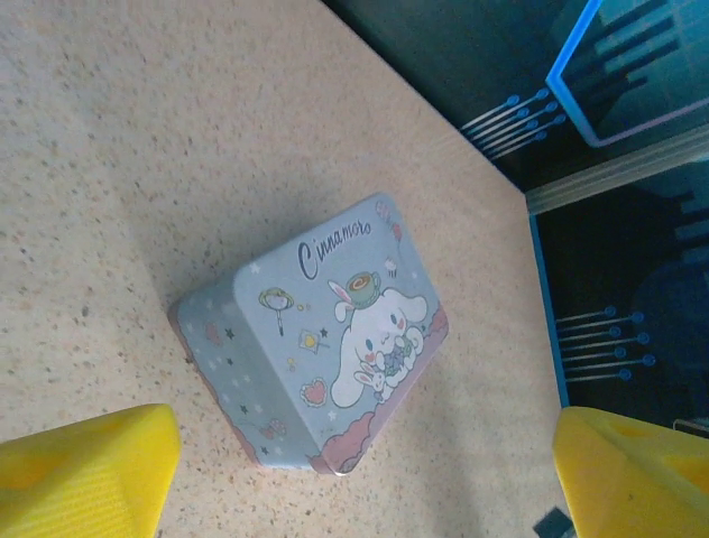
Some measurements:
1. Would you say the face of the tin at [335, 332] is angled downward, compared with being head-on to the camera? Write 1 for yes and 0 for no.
0
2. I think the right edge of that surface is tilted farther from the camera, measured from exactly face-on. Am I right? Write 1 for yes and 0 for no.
1
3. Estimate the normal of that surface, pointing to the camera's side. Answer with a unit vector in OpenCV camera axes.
x=0.73, y=-0.25, z=-0.63
